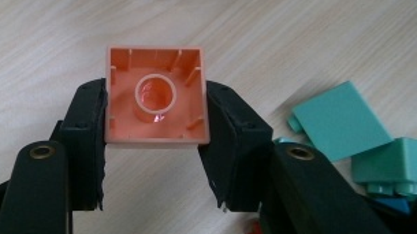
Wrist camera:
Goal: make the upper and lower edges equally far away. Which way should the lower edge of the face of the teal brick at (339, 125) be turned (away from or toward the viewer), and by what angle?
turn it toward the viewer by 8°
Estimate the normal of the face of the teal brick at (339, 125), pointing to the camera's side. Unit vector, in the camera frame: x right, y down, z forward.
[-0.39, 0.12, -0.91]
